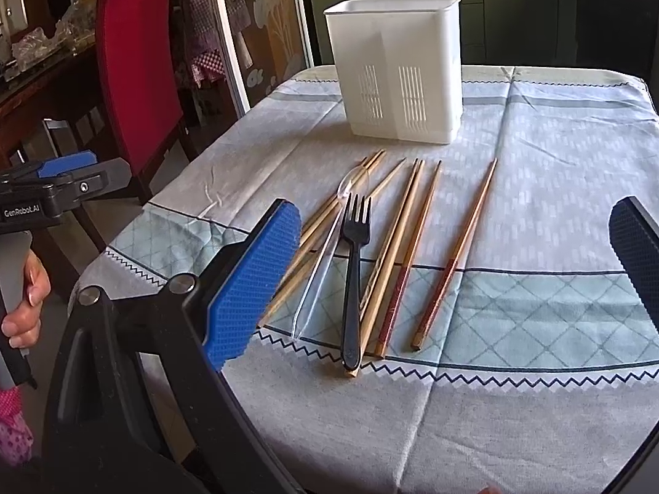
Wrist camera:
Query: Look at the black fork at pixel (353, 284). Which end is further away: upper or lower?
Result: Upper.
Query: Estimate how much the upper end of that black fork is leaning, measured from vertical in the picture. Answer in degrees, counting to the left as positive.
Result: -3
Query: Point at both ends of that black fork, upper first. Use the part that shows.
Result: (359, 194) and (350, 372)
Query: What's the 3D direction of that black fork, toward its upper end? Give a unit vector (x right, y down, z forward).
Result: [0.11, -0.73, 0.68]
